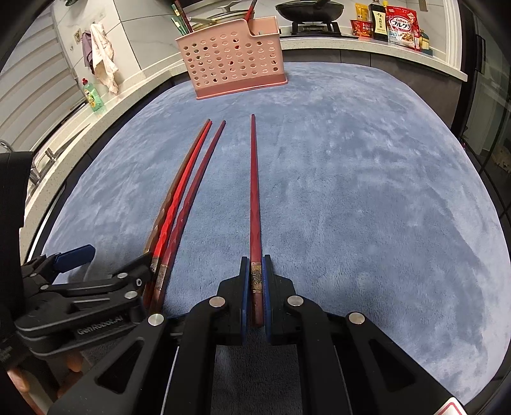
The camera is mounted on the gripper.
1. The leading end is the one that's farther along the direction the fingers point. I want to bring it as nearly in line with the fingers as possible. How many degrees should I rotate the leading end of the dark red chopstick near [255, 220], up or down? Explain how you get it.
Ends: upper [253, 114]; lower [257, 326]
Axis, lower to upper (right, down, forward): x=-0.02, y=-0.79, z=0.62
Fingers: x=0.00, y=-0.22, z=0.98
Result: turn it 39 deg down
